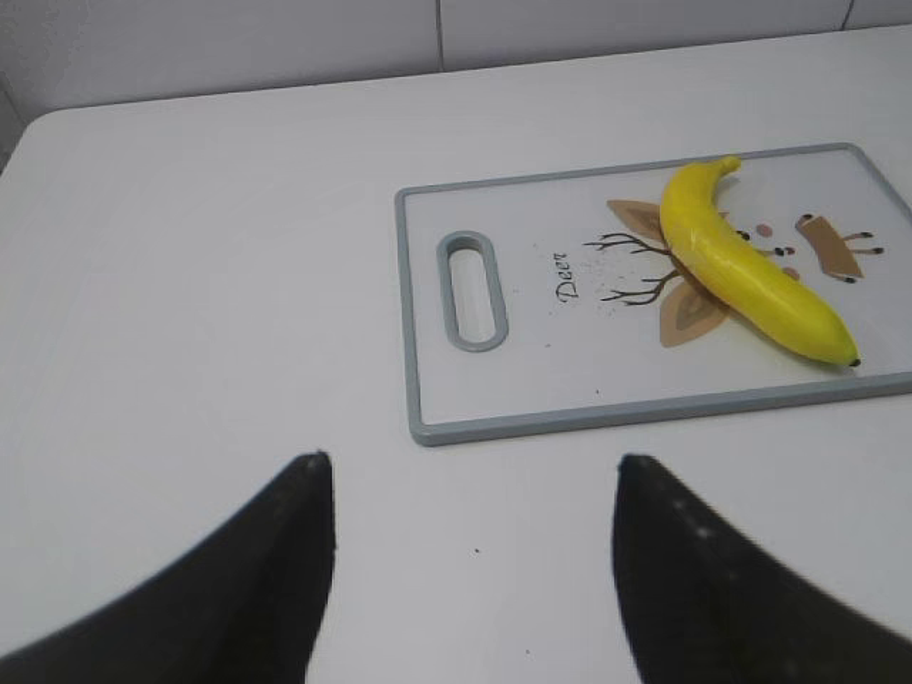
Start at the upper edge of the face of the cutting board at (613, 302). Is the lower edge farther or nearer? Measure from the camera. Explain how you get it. Normal (right, down, forward): (-0.05, -0.63, -0.77)
Result: nearer
